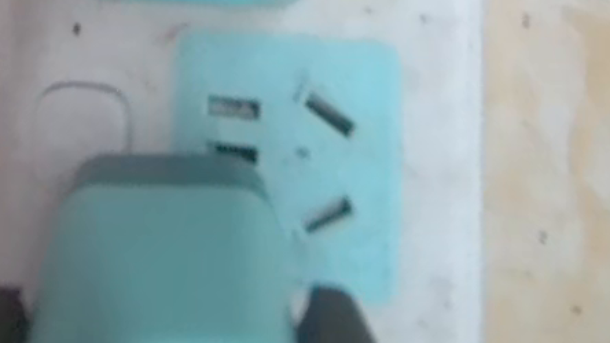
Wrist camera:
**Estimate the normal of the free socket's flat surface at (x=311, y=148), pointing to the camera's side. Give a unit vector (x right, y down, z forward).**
(-0.11, 0.20, -0.97)

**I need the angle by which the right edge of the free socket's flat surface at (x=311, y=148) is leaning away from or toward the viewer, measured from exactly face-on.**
6° toward

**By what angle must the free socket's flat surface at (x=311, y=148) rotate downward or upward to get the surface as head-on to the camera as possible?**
turn it 10° up

